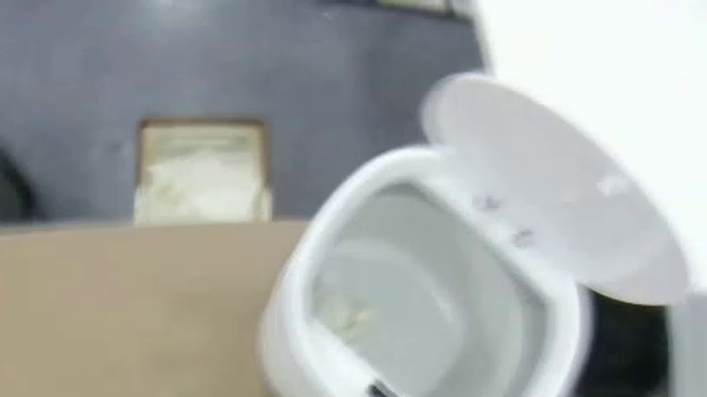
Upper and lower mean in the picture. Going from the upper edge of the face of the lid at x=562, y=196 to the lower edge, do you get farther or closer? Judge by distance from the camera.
Farther.
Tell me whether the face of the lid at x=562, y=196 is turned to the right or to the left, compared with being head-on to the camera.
To the left.
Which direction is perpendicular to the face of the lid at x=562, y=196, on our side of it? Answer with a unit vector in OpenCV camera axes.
[-0.58, 0.78, -0.22]
